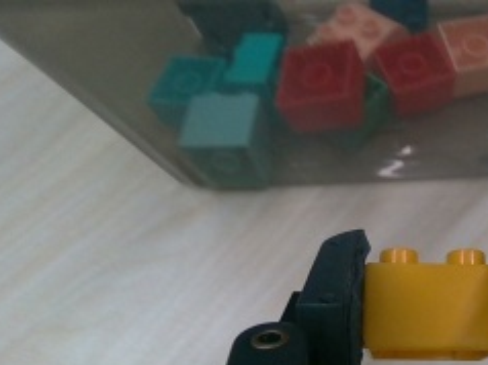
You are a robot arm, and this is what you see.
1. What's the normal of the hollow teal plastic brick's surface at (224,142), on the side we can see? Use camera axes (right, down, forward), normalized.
(-0.13, 0.89, -0.43)
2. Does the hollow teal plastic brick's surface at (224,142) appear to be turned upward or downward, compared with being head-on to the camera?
downward
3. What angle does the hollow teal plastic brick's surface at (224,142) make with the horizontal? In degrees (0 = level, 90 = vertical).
86°
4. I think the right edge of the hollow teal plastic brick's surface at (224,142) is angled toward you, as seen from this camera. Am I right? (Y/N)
Y
